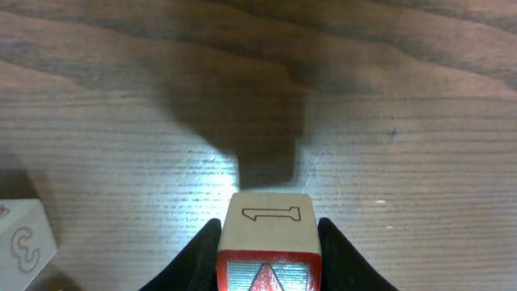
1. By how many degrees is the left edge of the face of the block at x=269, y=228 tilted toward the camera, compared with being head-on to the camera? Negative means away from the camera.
3
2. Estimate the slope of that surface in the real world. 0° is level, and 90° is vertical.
88°.
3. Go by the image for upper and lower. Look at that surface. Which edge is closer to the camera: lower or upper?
Lower.
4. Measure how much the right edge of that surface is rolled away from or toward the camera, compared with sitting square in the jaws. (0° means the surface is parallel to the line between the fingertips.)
Away by 1°.
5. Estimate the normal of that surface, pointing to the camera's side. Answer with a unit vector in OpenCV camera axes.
(0.02, -0.90, -0.43)
